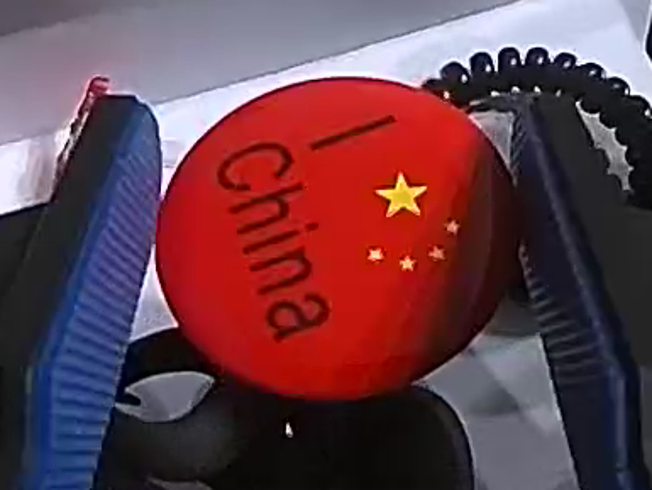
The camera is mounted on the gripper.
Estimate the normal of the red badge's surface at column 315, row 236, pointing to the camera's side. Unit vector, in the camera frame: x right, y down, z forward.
x=-0.09, y=-0.37, z=-0.93

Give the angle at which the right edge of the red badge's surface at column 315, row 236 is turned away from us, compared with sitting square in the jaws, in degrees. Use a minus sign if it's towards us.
-5

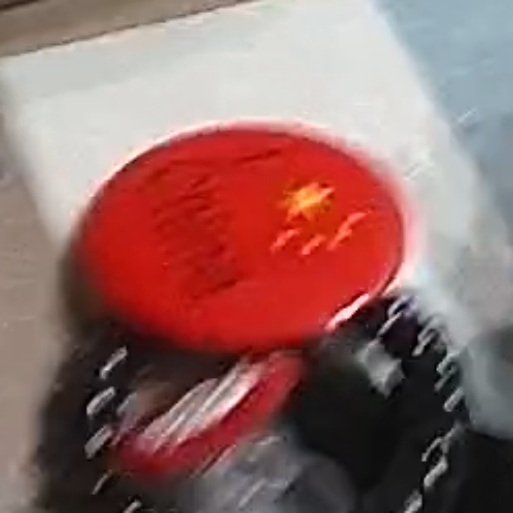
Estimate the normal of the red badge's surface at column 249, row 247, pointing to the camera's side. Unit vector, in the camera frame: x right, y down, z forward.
x=0.00, y=-0.67, z=-0.74

